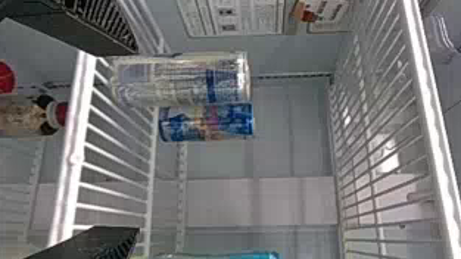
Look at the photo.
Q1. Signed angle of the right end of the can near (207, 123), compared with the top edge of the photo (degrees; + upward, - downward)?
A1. 3

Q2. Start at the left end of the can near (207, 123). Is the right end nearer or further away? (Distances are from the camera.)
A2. nearer

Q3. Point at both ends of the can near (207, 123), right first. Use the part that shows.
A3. (253, 121) and (159, 126)

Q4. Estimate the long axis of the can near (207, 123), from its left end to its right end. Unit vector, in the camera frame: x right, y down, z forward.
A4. (0.99, -0.05, -0.10)

